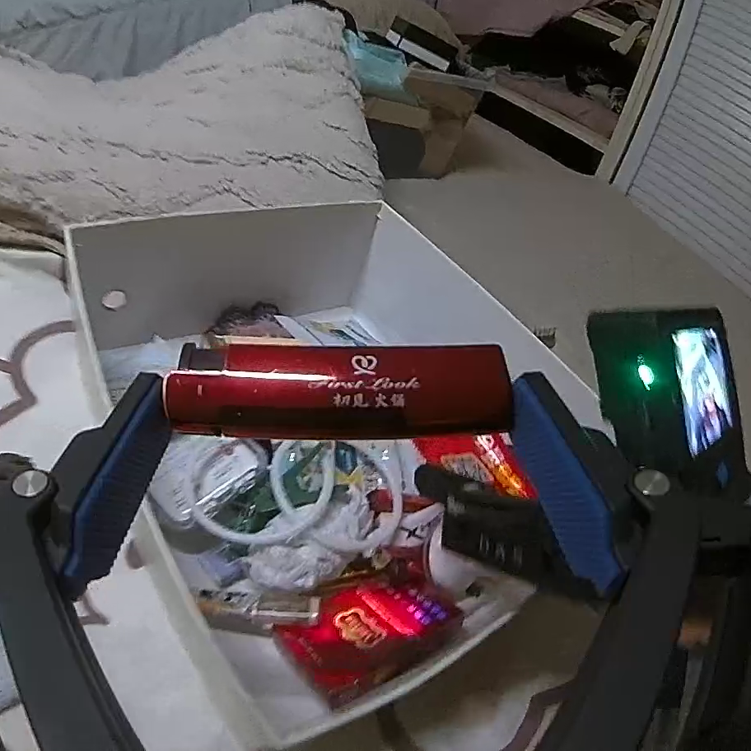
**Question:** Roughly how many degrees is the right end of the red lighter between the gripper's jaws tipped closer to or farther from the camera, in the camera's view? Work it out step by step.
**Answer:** Ends: right [513, 389]; left [159, 388]
Axis, left to right (right, down, forward): (0.99, -0.01, 0.12)
Result: 3 degrees farther from the camera

